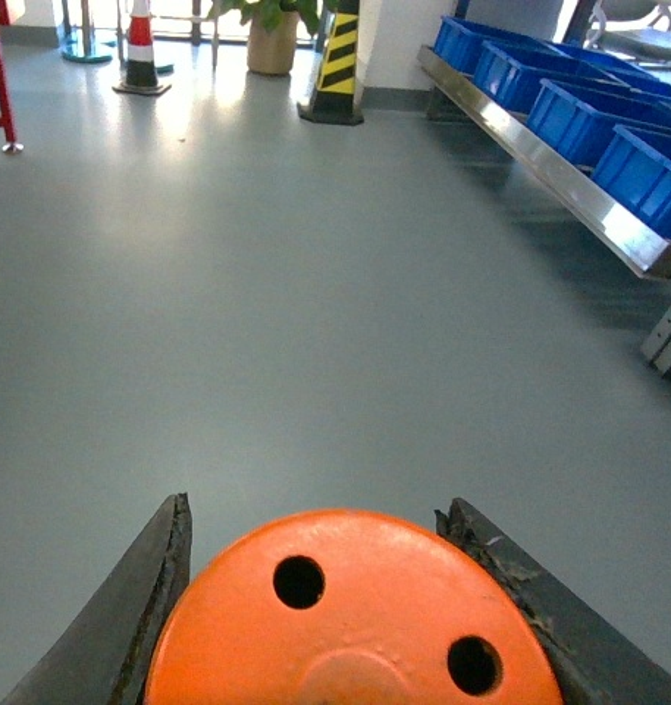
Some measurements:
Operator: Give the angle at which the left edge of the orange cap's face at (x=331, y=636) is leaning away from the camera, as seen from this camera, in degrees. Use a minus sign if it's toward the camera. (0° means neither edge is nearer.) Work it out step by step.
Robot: Normal (right, down, forward): [0.09, -0.63, -0.77]
Result: -5
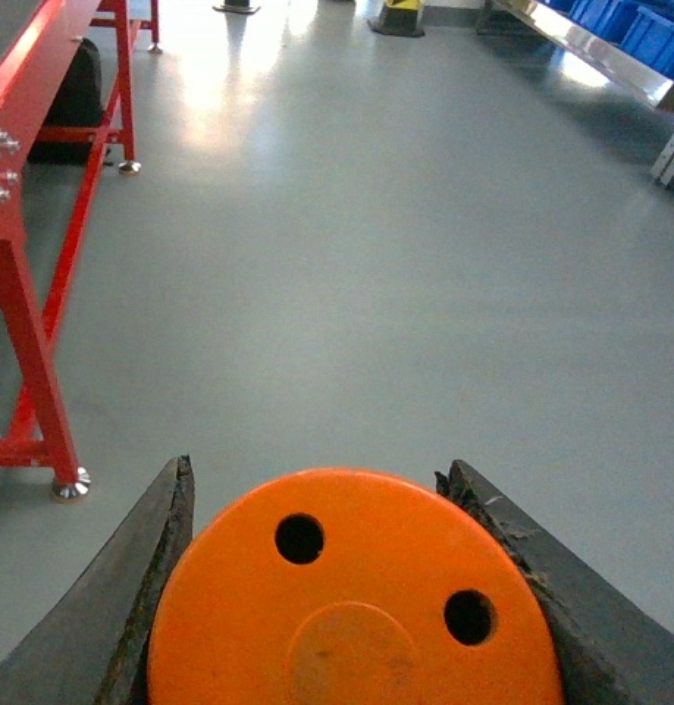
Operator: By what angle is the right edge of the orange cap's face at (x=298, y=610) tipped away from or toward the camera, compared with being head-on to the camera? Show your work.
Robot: Normal (right, down, forward): [0.07, -0.41, -0.91]
Result: 1° away
